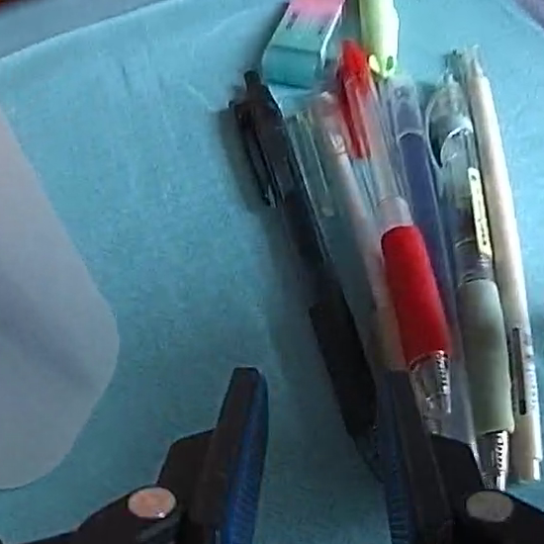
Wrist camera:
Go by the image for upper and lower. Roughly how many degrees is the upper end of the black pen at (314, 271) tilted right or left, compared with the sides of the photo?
19 degrees left.
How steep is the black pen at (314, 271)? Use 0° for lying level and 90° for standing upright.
1 degree.
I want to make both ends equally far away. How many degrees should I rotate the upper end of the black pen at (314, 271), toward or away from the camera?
Turn it 34 degrees toward the camera.
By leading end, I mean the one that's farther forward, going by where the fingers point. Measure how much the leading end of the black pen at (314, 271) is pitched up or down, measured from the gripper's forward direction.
40 degrees up.
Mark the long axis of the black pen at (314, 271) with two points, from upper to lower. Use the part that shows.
(246, 73) and (384, 468)
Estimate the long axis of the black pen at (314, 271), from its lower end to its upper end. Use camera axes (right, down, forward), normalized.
[-0.25, -0.82, 0.52]
